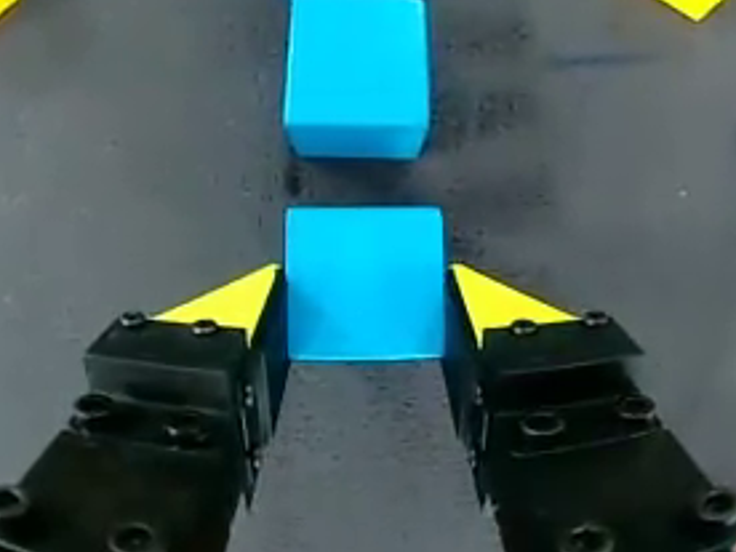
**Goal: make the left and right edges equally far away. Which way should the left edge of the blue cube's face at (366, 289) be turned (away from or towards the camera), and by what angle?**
0 degrees

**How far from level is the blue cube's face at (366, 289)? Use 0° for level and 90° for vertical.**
2 degrees

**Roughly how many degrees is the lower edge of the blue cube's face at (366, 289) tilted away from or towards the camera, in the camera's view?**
2 degrees towards

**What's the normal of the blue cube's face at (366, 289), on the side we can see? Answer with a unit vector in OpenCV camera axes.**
x=0.01, y=-0.05, z=-1.00

